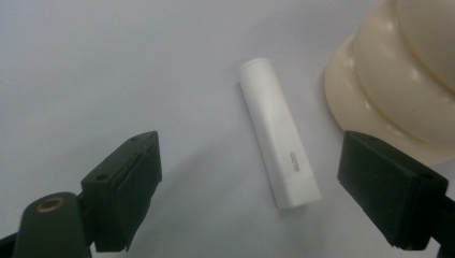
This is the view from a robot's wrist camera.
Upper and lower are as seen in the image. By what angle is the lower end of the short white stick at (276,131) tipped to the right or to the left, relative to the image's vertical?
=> 20° right
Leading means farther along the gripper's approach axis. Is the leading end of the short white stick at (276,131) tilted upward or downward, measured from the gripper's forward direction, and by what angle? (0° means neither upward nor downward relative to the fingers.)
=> 53° up
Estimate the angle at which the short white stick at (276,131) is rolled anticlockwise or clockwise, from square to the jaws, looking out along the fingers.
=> 19° anticlockwise
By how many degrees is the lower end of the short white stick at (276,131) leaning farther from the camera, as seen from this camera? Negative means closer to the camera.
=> -16
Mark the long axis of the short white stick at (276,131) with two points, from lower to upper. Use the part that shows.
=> (302,205) and (250,61)
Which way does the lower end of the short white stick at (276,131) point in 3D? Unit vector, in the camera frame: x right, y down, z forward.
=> x=0.26, y=0.91, z=-0.32
